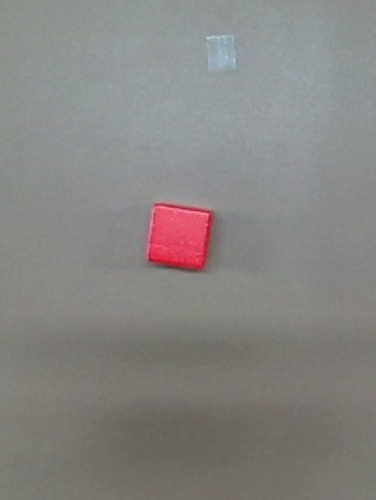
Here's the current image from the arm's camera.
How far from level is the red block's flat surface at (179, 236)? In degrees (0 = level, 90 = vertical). 1°.
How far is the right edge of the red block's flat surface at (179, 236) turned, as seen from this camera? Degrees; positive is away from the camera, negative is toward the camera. -5
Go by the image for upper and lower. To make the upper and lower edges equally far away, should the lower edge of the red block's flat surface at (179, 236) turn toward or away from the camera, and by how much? Turn it 4° toward the camera.
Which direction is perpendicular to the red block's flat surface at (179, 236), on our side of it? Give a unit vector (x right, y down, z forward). (-0.07, 0.10, -0.99)
